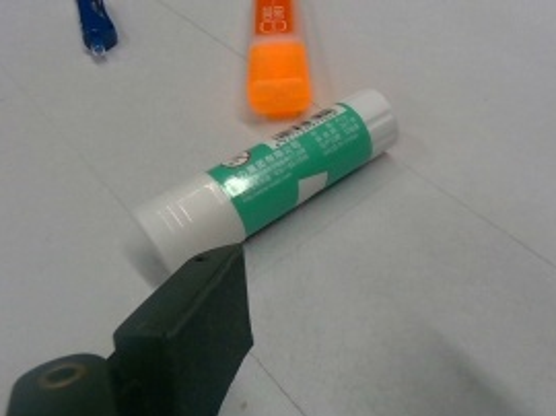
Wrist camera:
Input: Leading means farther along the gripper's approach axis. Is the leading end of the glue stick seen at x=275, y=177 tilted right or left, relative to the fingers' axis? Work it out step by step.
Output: Ends: right x=391, y=113; left x=152, y=246
Axis, left to right (right, down, forward): [0.83, -0.50, 0.25]
Fingers: [0.18, -0.23, 0.96]
Result: right
